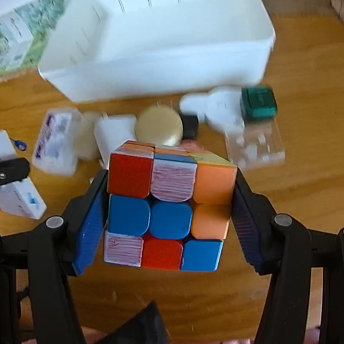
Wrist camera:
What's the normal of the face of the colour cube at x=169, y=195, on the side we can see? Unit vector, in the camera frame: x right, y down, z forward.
[0.08, 0.24, -0.97]

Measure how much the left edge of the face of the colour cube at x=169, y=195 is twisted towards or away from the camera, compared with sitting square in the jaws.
towards by 4°

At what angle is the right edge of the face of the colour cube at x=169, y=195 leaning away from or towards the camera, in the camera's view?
away by 4°

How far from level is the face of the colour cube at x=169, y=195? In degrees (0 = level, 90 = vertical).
36°

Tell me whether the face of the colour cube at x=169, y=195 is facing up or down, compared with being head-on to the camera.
down

